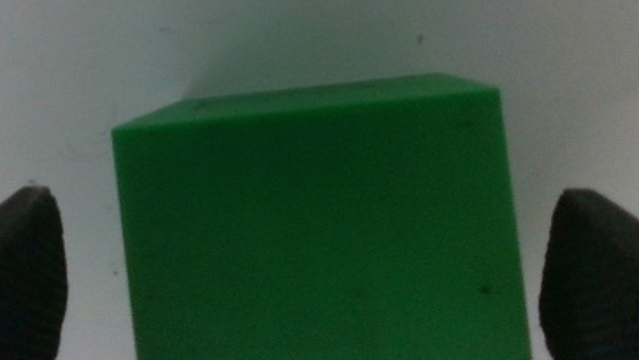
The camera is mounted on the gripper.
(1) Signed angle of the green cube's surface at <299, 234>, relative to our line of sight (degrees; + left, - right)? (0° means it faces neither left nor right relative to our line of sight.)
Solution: -1
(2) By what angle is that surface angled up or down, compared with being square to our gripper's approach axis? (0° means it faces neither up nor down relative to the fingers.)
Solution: 19° up
